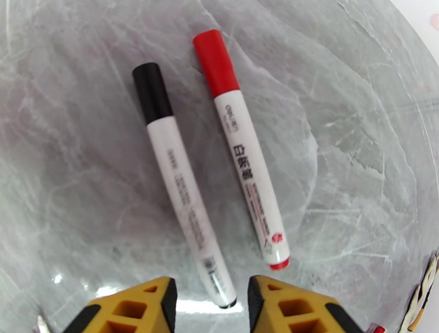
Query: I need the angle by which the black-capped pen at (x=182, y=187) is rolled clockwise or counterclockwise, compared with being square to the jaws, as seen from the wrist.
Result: 19 deg CCW
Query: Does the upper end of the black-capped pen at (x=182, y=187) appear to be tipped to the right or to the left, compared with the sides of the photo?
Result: left
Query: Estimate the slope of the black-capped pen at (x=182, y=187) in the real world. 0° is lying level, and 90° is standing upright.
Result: 1 deg
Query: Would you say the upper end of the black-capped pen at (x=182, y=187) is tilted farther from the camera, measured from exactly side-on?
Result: no
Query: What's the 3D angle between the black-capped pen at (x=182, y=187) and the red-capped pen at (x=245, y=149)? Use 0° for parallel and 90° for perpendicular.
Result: 1 deg
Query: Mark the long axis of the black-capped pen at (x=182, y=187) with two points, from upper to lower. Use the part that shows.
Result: (x=144, y=63) and (x=228, y=308)
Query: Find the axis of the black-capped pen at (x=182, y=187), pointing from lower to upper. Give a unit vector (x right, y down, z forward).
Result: [-0.30, -0.95, -0.08]
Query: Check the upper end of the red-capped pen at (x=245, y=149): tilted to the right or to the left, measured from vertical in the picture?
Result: left
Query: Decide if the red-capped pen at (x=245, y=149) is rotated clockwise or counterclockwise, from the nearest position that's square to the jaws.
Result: CCW
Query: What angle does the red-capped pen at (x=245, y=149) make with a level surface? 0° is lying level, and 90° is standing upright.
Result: 1 deg
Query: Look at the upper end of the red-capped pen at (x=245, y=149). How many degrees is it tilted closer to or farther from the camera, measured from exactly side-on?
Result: 4 deg closer
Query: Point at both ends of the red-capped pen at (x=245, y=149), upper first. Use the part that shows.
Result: (x=202, y=32) and (x=280, y=270)
